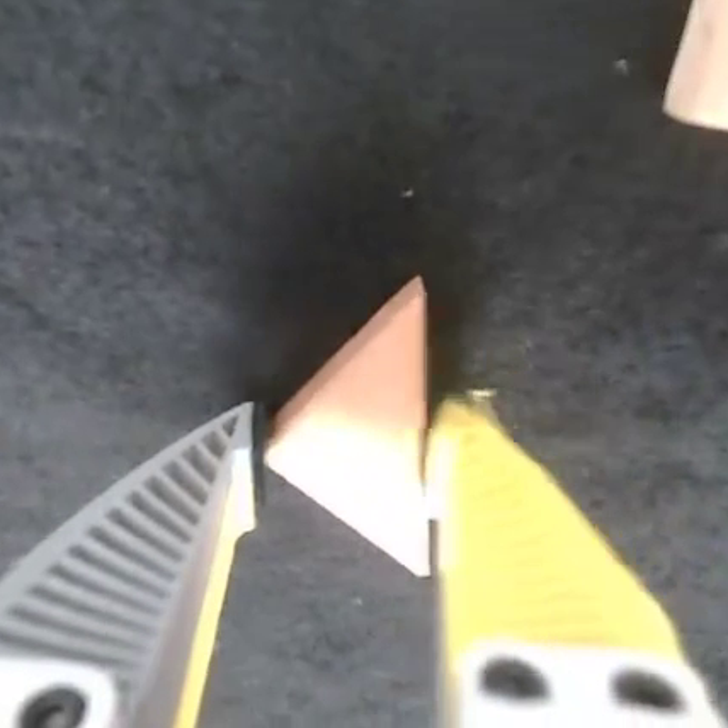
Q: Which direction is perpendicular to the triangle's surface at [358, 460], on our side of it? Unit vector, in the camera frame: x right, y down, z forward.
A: x=-0.04, y=0.26, z=-0.97
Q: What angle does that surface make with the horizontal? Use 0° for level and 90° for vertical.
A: 15 deg
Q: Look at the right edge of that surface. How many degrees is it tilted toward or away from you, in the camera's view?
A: toward me by 3 deg
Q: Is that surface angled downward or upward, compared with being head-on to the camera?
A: downward
